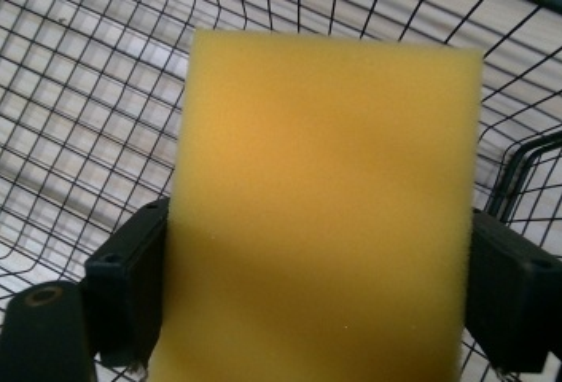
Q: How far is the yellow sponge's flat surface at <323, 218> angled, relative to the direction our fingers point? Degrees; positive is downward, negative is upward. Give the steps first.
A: Normal (right, down, forward): (-0.04, 0.01, -1.00)
Fingers: (-0.03, -0.31, 0.95)
Result: -18
